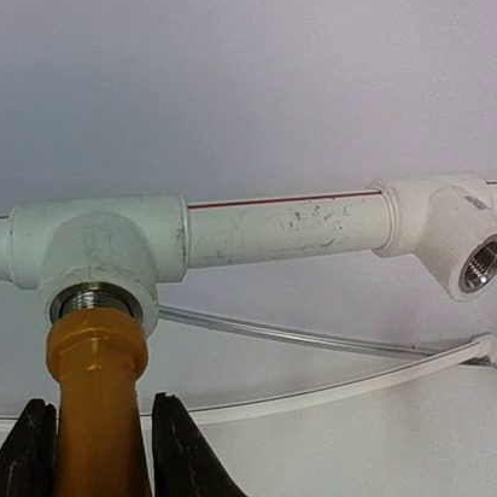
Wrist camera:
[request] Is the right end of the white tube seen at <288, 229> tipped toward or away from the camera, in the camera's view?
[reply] away
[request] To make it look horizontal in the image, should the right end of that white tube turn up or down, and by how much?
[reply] turn it 7 degrees down
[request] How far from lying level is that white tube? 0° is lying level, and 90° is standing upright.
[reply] 2 degrees
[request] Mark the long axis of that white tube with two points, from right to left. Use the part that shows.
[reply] <389, 216> and <187, 240>
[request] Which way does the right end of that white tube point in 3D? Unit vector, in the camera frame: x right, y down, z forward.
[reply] (0.96, -0.11, 0.25)
